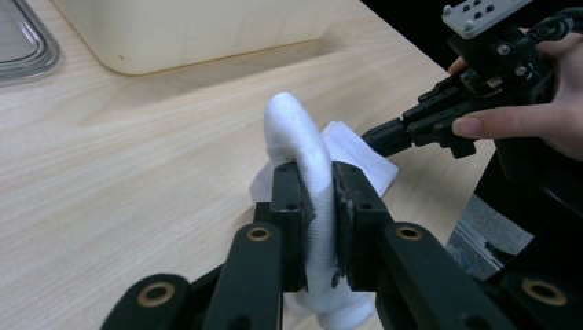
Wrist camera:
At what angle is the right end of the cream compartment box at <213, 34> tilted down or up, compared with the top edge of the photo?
Up by 6°
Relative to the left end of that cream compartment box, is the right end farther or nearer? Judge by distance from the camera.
Farther
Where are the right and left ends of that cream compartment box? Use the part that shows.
<336, 22> and <71, 50>
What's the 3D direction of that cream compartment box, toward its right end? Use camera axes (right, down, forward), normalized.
(0.67, -0.37, 0.65)
